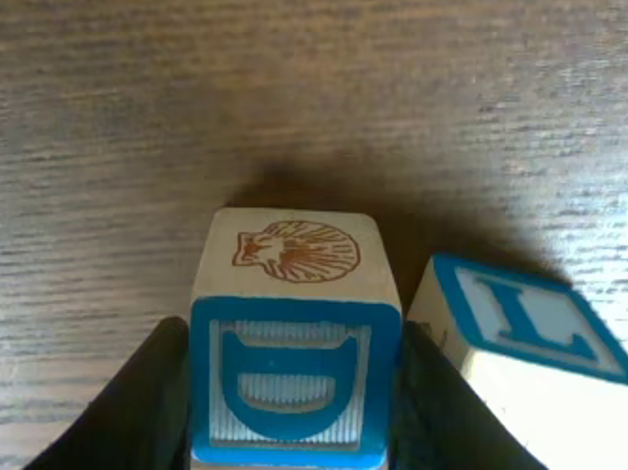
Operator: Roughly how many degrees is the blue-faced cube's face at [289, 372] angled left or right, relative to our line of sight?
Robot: Right by 2 degrees
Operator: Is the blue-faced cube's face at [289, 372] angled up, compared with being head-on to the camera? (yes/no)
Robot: No
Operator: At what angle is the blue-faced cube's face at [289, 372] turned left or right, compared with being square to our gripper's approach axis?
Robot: Right by 3 degrees
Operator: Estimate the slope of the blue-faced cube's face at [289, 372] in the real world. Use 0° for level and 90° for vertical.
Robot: 8 degrees
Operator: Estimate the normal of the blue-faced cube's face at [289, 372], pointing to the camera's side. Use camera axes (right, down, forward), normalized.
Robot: (0.08, 0.32, -0.94)
